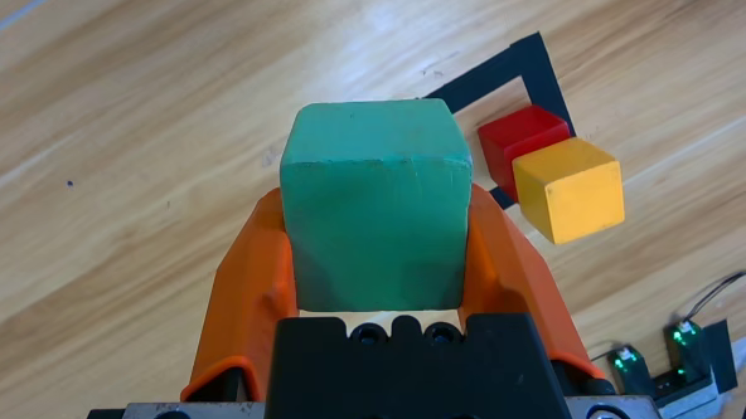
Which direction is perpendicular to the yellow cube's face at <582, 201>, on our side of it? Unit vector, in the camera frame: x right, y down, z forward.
(0.16, 0.44, -0.88)
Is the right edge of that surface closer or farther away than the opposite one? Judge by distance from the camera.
farther away
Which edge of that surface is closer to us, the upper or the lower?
the upper edge
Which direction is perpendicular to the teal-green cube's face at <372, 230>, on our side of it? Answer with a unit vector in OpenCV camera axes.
(0.03, 0.50, -0.86)
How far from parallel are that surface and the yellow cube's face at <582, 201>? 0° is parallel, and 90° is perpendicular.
8 degrees
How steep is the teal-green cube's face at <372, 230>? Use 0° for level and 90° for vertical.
9 degrees
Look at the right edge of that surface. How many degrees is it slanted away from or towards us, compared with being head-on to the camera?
2 degrees away from us
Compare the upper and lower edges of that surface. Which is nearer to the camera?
the upper edge
